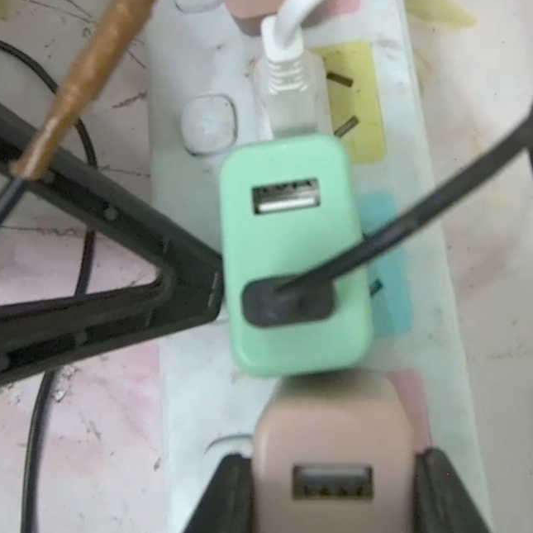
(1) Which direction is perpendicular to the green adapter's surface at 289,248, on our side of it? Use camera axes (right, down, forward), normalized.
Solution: x=-0.16, y=-0.11, z=-0.98
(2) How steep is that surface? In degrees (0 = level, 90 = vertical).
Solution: 1 degree
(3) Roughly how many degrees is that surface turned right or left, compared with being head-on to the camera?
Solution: 7 degrees left
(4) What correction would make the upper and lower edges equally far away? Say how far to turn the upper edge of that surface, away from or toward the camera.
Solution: turn it 8 degrees toward the camera
